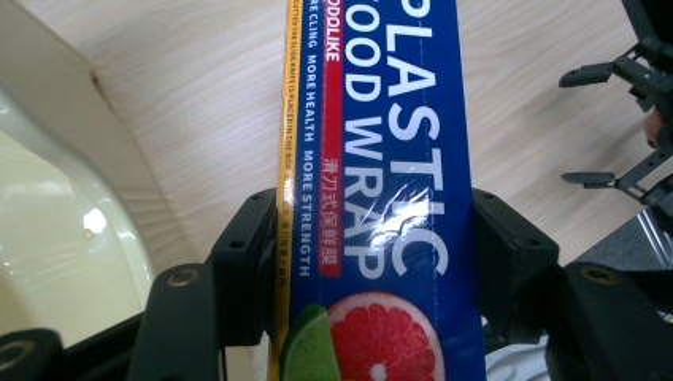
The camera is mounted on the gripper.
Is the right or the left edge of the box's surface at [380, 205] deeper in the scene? Right
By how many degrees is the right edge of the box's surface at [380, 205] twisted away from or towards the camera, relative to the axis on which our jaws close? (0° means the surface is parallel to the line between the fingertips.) Away by 5°
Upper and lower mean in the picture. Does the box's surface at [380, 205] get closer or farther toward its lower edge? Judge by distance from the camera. Closer
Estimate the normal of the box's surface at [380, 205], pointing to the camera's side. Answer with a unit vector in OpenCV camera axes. x=0.09, y=-0.26, z=-0.96
